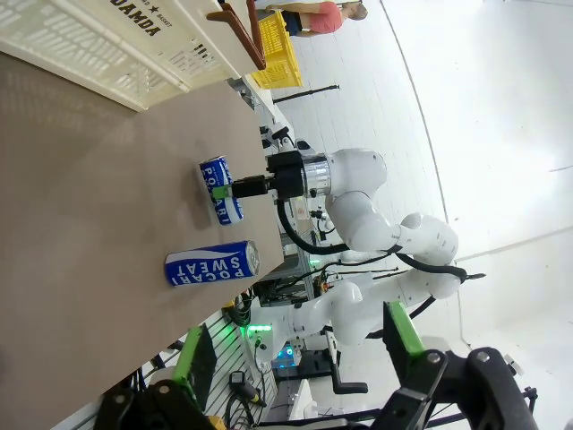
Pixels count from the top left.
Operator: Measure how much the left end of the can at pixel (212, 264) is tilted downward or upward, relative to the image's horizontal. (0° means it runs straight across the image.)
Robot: 8 deg downward
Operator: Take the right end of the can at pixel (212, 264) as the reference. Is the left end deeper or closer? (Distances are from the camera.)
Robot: Deeper
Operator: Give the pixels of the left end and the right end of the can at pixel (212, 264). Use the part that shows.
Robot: (164, 270) and (259, 258)
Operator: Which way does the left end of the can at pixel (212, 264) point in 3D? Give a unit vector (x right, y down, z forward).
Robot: [-0.97, 0.17, 0.18]
